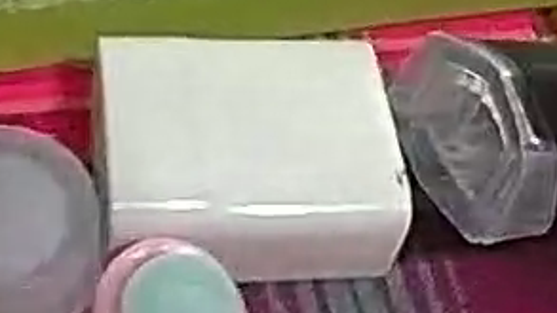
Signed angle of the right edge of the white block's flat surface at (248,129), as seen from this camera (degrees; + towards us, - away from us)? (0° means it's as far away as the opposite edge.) -12
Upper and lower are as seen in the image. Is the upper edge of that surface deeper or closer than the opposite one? deeper
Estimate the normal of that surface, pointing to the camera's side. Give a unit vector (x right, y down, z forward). (0.19, -0.57, -0.80)
